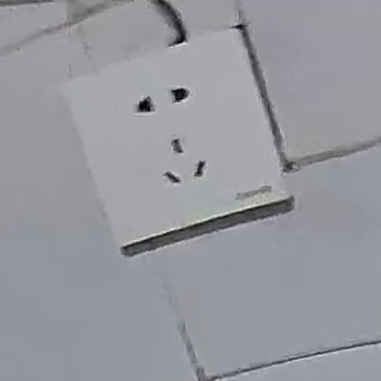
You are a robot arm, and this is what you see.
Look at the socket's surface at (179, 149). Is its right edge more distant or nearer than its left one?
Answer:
Nearer
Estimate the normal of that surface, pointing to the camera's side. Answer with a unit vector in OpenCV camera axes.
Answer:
[-0.35, 0.03, -0.94]
